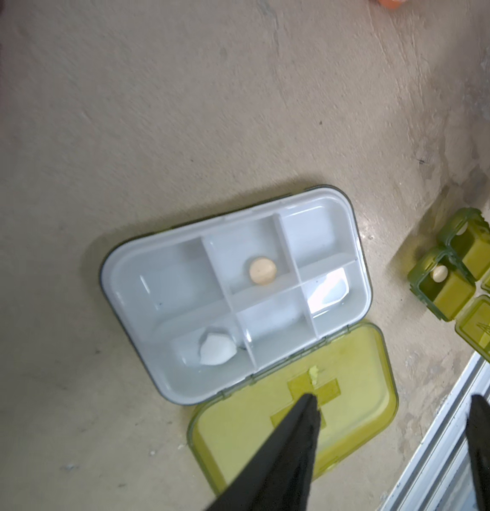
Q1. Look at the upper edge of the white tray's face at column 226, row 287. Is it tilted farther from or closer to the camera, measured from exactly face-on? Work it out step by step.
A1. Normal (right, down, forward): x=0.02, y=0.24, z=-0.97
Result: closer

